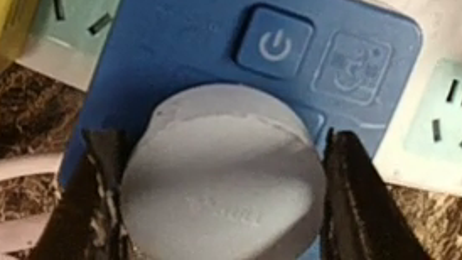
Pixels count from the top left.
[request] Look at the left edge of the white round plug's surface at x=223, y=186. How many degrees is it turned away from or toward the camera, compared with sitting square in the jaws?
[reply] 5 deg toward
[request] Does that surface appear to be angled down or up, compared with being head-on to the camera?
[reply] Down
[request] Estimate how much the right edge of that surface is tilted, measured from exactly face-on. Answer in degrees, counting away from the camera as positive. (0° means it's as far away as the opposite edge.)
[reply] 3
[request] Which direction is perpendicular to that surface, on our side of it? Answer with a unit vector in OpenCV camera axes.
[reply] [0.07, 0.29, -0.96]
